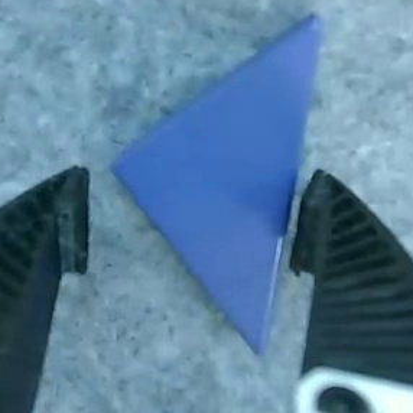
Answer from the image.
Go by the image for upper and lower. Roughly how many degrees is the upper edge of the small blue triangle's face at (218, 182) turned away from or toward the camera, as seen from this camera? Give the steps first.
Normal (right, down, forward): x=-0.01, y=0.37, z=-0.93
Result: 20 degrees toward the camera

